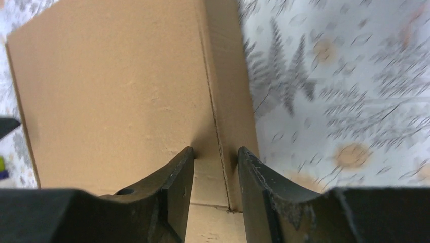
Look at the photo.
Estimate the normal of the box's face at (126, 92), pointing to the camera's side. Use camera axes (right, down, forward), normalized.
x=-0.47, y=0.13, z=-0.87
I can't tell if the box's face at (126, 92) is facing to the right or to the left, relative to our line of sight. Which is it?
left
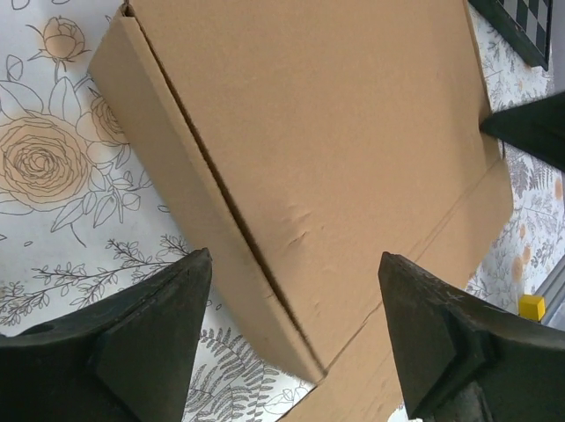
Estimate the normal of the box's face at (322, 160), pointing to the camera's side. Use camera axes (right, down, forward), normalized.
x=0.61, y=-0.01, z=-0.79
